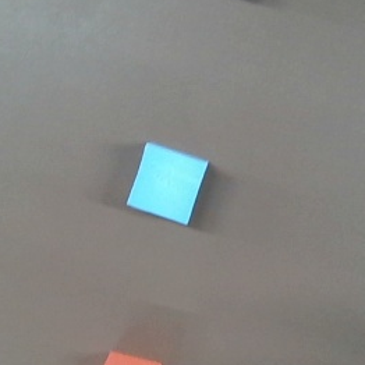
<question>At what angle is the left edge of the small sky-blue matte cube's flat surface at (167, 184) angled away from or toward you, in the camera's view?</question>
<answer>5° away from me.</answer>
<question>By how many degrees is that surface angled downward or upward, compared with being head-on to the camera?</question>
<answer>1° downward.</answer>
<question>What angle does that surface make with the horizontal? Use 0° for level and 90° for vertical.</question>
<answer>5°.</answer>
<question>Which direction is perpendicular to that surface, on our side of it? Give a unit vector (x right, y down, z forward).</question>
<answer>(-0.06, 0.02, -1.00)</answer>
